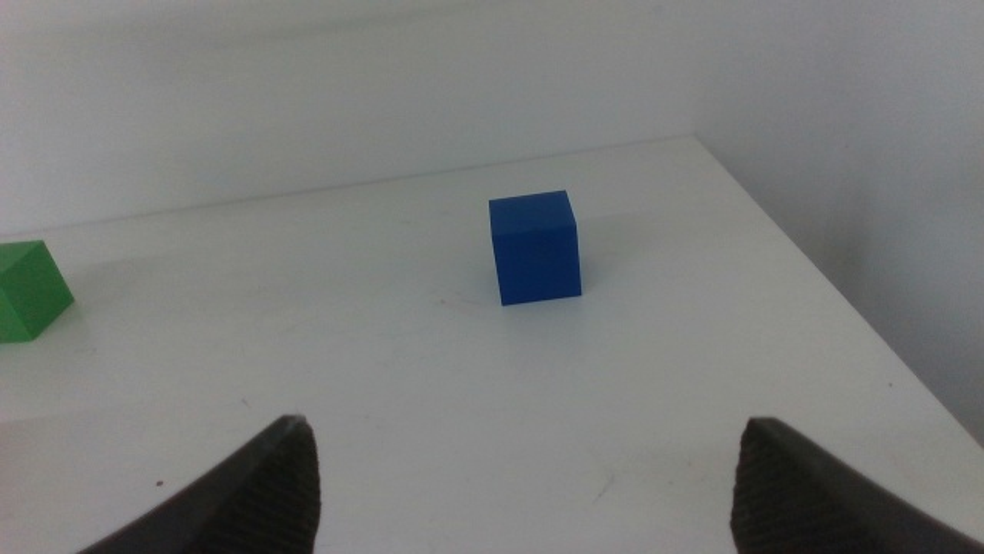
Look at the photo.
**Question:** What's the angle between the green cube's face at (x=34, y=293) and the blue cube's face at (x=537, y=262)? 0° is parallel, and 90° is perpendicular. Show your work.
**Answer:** Normal (right, down, forward): x=0.98, y=-0.13, z=-0.16
Other normal: x=0.06, y=0.58, z=-0.81
Result: 84 degrees.

